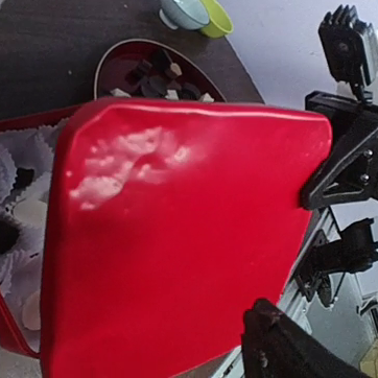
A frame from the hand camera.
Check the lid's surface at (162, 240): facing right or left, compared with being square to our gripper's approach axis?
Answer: Right.
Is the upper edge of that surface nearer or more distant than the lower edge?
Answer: Nearer.
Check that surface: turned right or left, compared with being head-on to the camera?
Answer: Right.
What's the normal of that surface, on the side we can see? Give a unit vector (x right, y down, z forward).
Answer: [0.61, 0.39, -0.69]
